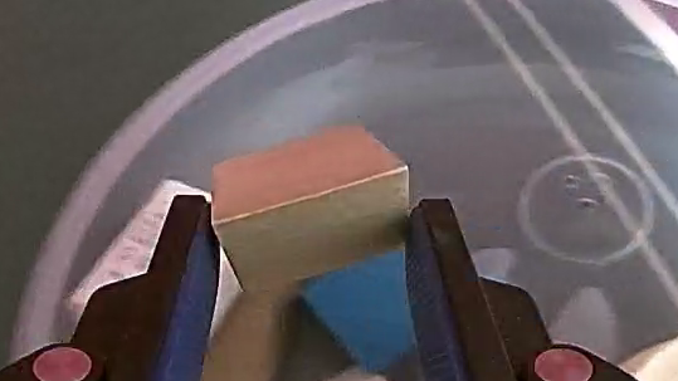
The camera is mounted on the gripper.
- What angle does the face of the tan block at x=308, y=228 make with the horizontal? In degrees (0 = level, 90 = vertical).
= 88 degrees
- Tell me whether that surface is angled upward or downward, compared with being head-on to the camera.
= Downward
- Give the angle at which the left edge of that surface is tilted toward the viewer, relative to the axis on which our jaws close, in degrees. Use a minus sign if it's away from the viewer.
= 13
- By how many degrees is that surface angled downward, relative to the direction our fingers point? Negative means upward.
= 21
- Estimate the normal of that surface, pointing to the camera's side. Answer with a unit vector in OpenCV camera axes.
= [0.25, 0.74, -0.63]
